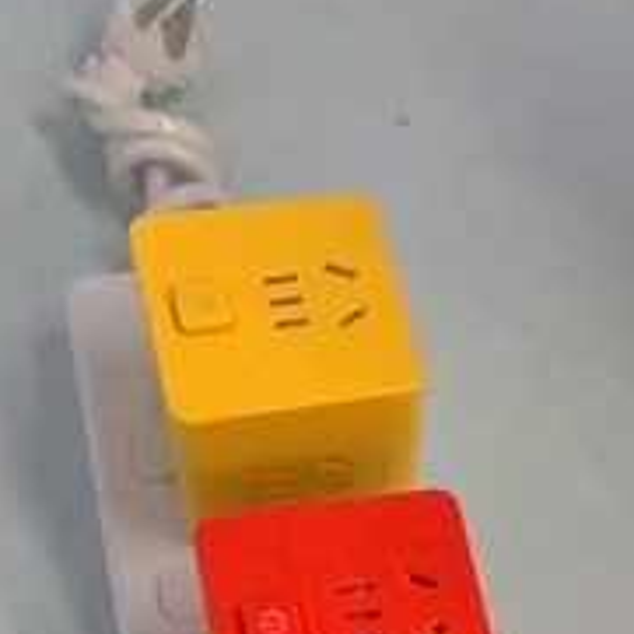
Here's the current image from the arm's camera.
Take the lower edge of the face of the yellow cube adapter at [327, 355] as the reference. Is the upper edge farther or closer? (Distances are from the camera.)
farther

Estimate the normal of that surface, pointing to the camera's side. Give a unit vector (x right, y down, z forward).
(-0.01, -0.56, -0.83)

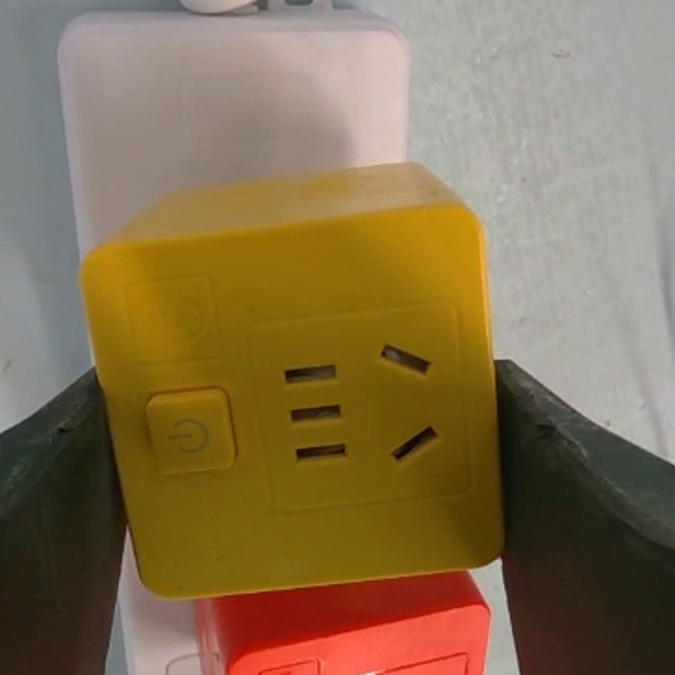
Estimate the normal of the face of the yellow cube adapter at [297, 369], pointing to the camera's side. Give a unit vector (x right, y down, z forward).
(0.03, 0.30, -0.95)

